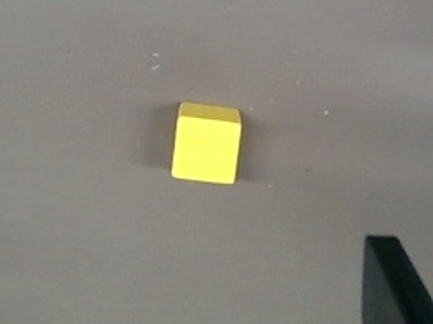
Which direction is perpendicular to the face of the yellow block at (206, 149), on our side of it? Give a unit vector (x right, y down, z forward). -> [0.01, 0.29, -0.96]
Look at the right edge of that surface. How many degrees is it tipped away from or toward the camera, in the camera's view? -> 0°
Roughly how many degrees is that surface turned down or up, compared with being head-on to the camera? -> 16° down
